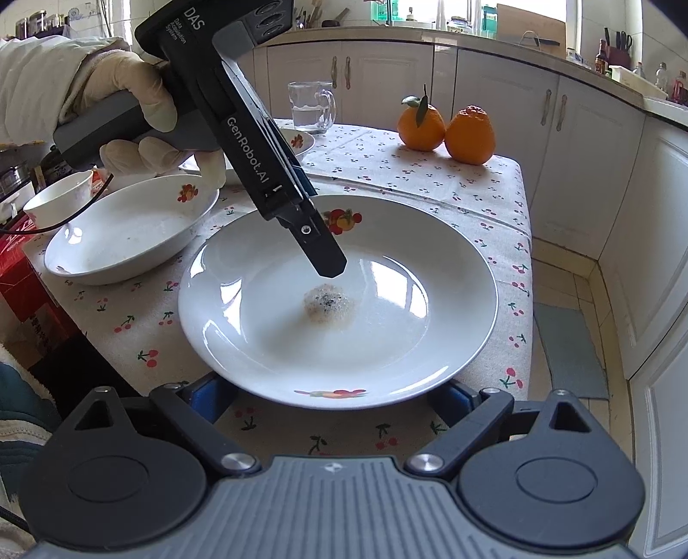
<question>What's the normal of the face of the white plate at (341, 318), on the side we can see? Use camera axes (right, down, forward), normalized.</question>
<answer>[0.02, -0.74, -0.67]</answer>
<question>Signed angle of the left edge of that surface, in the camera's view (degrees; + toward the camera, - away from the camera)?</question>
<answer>1</answer>
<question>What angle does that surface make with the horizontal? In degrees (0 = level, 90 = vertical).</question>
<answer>3 degrees</answer>
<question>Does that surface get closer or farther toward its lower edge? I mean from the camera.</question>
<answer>closer</answer>
